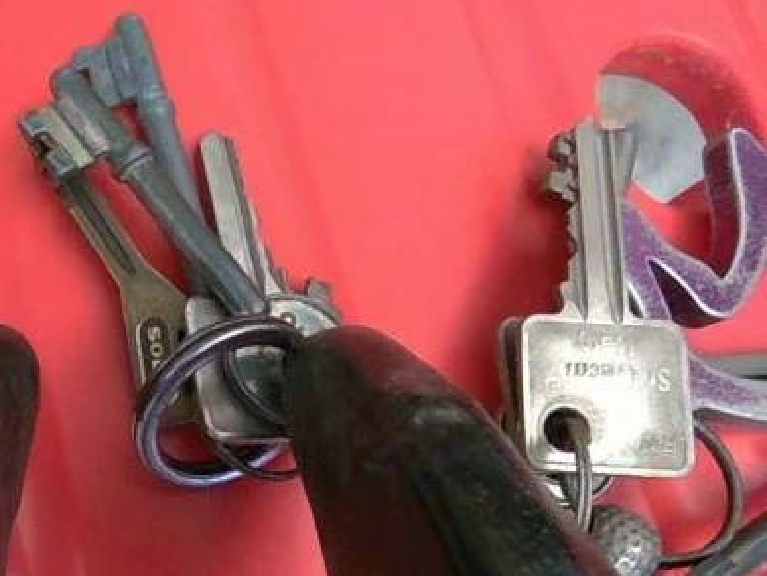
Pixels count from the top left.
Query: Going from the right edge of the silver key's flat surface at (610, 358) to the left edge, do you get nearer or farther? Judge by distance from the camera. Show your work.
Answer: Normal (right, down, forward): [0.31, -0.41, -0.86]
Result: Nearer
